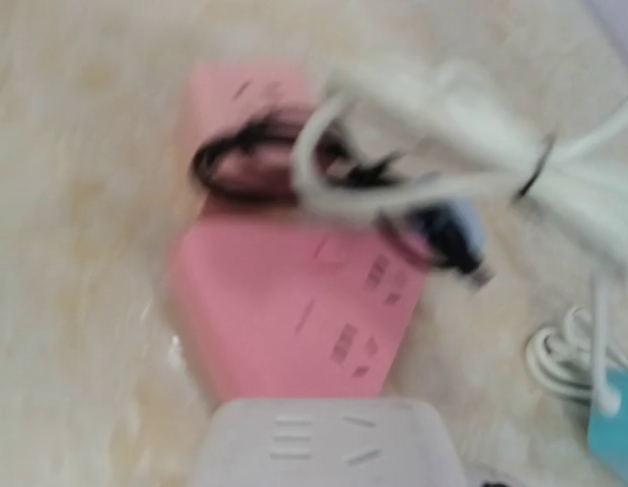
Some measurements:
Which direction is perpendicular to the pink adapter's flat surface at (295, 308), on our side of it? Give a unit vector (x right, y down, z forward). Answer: [0.49, -0.26, -0.83]
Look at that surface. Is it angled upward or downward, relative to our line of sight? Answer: Up.
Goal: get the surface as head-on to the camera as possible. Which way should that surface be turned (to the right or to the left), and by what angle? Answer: Turn it left by 28°.
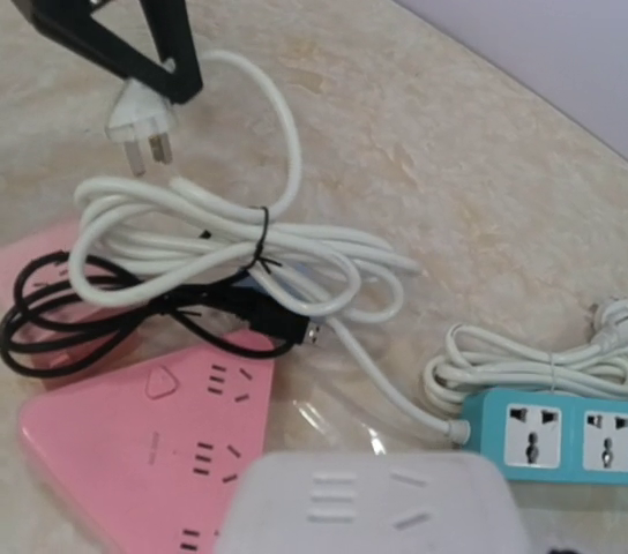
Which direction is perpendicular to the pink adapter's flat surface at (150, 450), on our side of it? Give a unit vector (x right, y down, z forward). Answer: [0.35, -0.52, -0.78]
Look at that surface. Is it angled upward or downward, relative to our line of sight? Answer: Up.
